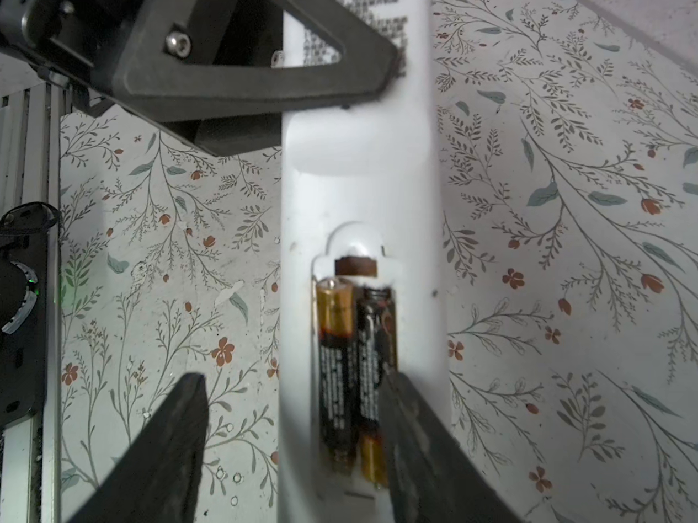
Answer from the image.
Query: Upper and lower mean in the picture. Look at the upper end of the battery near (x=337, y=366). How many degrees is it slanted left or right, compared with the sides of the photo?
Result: left by 1°
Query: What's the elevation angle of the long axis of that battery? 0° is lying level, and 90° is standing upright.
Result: 30°
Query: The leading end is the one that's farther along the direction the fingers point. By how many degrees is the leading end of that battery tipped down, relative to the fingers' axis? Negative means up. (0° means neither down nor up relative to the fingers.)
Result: -58
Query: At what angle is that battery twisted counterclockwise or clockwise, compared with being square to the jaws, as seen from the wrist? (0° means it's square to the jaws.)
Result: counterclockwise by 1°
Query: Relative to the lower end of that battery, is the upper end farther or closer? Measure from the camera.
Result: closer
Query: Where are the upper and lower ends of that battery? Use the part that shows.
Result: (x=334, y=277) and (x=339, y=473)
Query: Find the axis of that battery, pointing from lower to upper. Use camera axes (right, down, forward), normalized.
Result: x=-0.02, y=-0.99, z=-0.11
